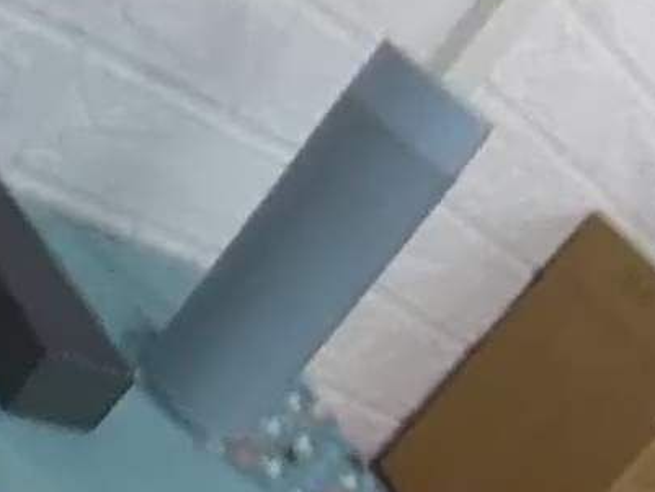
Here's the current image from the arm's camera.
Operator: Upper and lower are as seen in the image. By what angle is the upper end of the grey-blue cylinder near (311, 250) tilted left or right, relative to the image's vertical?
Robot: 38 degrees right.
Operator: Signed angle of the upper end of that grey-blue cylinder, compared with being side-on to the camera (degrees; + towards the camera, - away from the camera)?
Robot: 12
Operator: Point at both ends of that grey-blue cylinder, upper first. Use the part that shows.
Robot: (439, 82) and (179, 417)
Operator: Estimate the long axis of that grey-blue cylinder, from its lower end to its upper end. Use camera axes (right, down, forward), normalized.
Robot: [0.62, -0.76, -0.20]
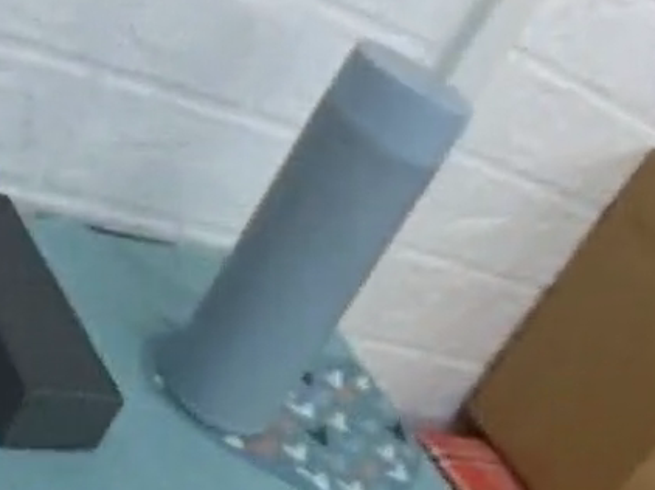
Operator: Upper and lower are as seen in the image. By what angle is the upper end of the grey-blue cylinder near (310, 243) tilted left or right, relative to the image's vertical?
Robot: 31 degrees right.
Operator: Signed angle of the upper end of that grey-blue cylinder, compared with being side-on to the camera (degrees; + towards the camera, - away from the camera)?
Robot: 20
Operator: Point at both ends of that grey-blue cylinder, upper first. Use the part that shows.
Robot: (416, 64) and (204, 421)
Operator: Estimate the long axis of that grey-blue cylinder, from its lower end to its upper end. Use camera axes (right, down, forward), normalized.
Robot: [0.49, -0.81, -0.33]
